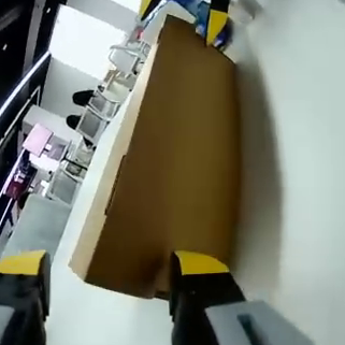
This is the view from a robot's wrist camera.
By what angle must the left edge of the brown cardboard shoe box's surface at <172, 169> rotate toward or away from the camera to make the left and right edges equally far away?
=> turn it 40 degrees away from the camera
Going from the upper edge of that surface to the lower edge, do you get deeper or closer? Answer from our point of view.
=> closer
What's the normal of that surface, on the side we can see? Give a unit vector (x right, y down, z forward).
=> [0.63, -0.25, -0.74]
